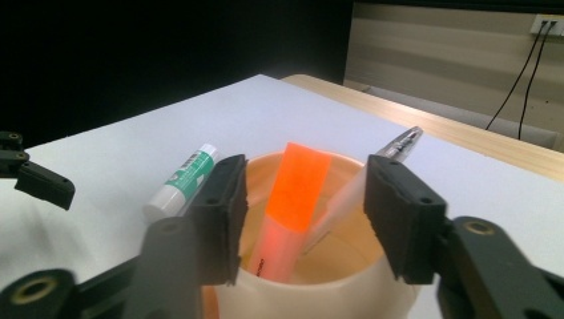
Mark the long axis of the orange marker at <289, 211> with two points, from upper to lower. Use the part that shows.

<311, 147> and <266, 279>

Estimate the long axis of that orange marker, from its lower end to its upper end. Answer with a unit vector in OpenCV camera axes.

[0.31, -0.95, -0.09]

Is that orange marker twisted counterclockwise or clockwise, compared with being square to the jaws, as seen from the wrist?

clockwise

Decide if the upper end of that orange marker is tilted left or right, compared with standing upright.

right

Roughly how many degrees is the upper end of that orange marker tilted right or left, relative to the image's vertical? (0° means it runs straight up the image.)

19 degrees right

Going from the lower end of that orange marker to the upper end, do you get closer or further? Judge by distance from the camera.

closer

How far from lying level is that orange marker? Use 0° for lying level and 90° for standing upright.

54 degrees

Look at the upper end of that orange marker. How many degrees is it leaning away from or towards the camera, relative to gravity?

30 degrees away

